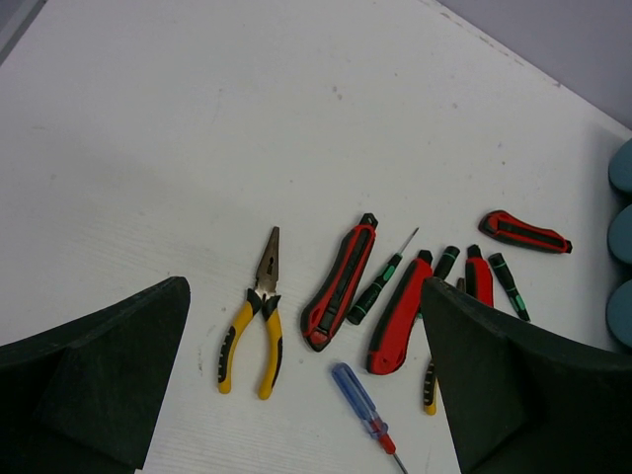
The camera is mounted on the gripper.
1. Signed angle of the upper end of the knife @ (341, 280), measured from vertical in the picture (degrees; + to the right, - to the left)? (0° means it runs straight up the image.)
25
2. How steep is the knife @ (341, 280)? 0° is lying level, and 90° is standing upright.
1 degree
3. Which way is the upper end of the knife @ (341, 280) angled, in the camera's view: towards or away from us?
Away
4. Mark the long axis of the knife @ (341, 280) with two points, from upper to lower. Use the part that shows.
(371, 213) and (309, 348)
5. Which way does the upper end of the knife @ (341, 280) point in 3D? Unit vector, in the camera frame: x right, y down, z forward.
x=0.43, y=-0.84, z=0.34
